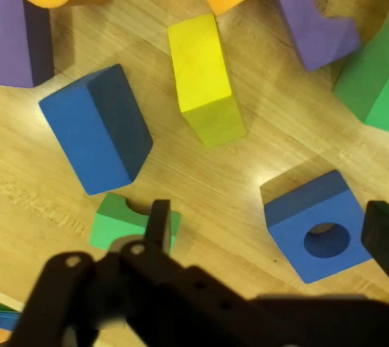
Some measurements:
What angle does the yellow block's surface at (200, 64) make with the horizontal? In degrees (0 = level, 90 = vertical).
44°
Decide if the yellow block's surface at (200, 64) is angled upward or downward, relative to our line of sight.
upward
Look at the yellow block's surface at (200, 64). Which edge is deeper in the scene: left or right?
the left edge
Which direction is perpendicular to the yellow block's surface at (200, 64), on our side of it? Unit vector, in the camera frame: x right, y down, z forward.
(-0.31, -0.26, -0.91)
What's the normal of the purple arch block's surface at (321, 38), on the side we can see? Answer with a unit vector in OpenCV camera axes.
(-0.12, 0.44, -0.89)
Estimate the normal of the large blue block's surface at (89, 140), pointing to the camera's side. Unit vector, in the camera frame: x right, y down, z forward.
(-0.10, 0.44, -0.89)
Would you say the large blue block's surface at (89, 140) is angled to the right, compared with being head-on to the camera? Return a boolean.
false
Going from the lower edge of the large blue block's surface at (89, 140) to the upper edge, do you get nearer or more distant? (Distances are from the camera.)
nearer
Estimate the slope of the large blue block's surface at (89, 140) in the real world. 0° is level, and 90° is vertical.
1°
